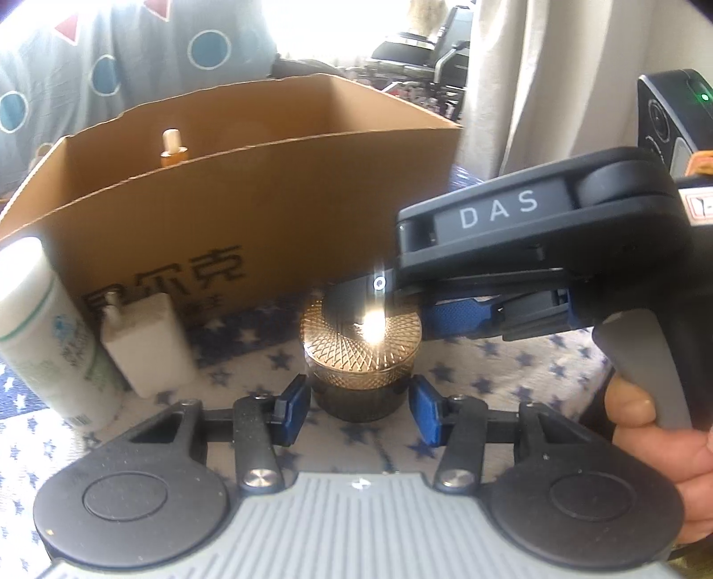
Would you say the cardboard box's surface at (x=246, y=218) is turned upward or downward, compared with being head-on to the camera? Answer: Down
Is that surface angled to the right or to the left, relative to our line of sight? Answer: Right
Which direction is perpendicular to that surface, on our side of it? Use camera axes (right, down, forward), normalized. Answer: (0.47, 0.67, -0.57)
